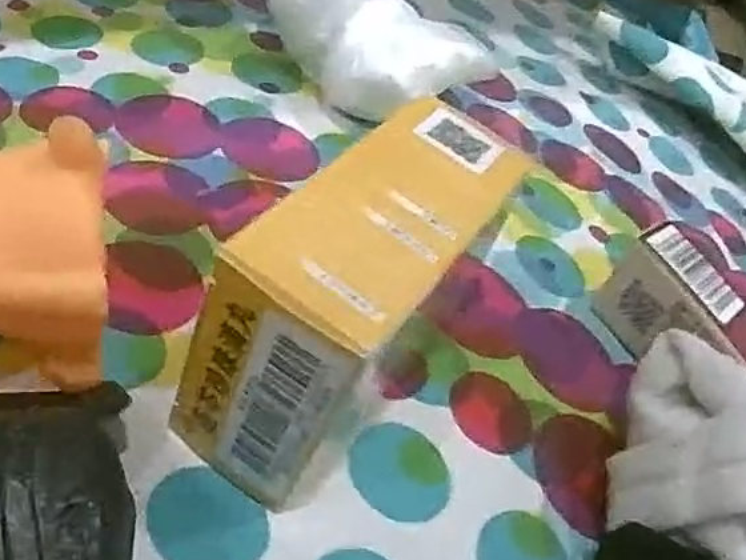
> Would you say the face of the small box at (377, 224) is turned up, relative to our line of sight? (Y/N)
Y
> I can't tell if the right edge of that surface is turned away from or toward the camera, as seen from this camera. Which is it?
away
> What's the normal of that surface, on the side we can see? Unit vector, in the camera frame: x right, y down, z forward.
[0.36, -0.67, -0.64]
